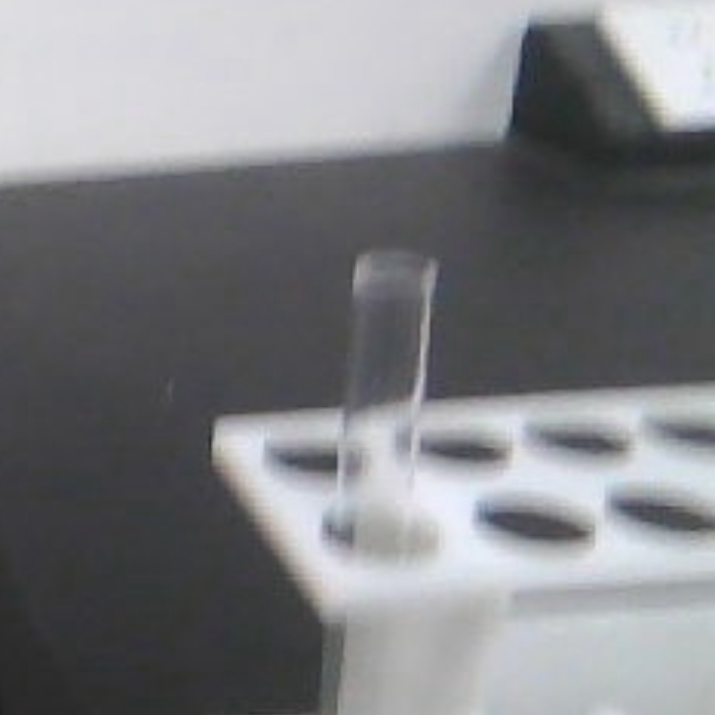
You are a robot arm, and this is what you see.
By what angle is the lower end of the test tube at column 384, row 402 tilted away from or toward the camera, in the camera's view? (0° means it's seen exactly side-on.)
24 degrees away
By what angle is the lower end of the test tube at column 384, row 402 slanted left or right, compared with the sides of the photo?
5 degrees left
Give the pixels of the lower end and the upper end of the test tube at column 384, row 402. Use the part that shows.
column 370, row 556 and column 397, row 251
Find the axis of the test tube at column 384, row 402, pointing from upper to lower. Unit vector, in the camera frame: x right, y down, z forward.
[-0.08, 0.92, 0.38]
